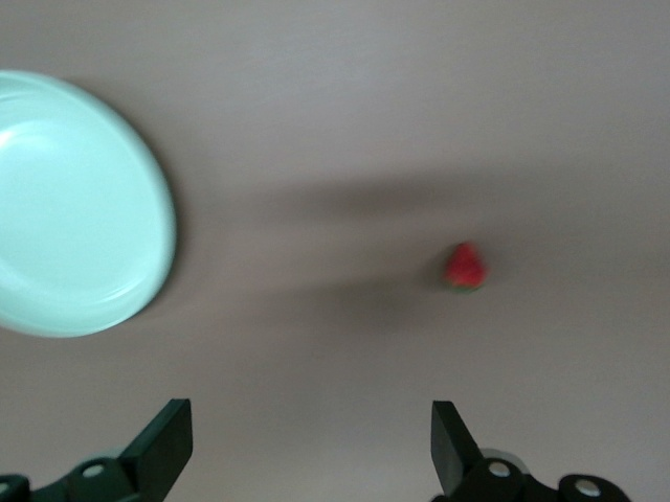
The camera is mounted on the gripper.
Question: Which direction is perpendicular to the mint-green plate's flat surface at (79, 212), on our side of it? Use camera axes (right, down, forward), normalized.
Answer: (-0.05, 0.29, -0.95)

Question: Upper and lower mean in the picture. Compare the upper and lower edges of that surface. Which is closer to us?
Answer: upper

